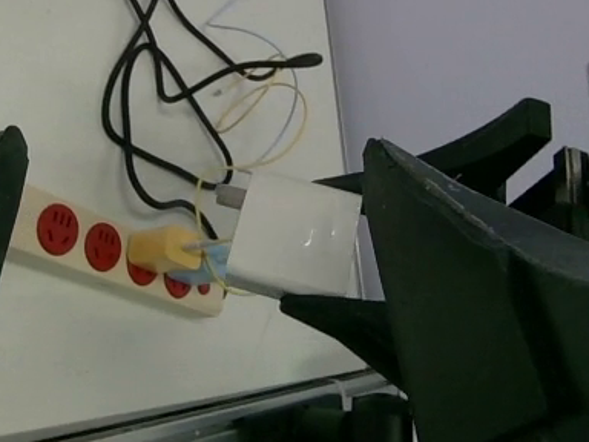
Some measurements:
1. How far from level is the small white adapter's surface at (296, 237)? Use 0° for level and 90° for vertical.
53°
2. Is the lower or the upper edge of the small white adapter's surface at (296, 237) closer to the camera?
Lower
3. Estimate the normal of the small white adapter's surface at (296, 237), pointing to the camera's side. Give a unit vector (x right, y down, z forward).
[0.11, -0.34, -0.93]
